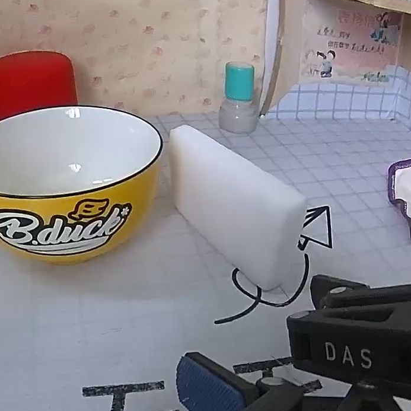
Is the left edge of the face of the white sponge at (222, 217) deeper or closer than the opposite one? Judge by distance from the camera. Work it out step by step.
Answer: Normal (right, down, forward): [-0.77, 0.29, -0.56]
Result: Deeper
